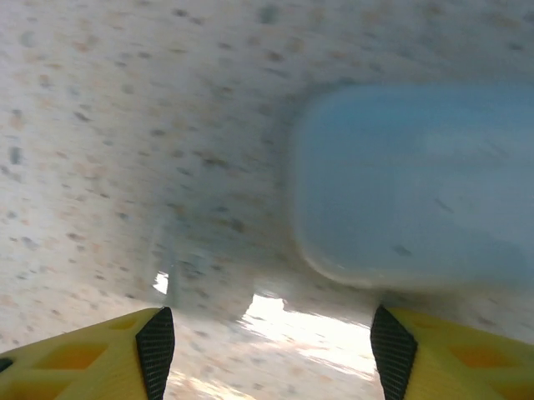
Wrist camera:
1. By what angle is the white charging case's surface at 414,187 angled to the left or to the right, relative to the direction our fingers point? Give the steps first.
Normal (right, down, forward): (-0.16, 0.23, -0.96)
Fingers: (0.01, -0.43, 0.90)
Result: 9 degrees to the left
